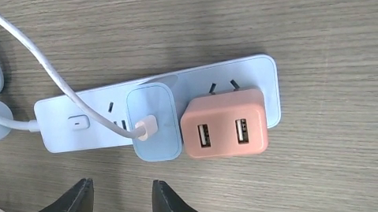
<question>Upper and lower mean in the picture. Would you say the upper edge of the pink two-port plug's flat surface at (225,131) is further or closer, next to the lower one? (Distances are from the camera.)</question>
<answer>Closer.</answer>
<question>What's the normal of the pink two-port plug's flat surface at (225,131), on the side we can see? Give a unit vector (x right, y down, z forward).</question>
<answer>x=-0.18, y=0.20, z=-0.96</answer>
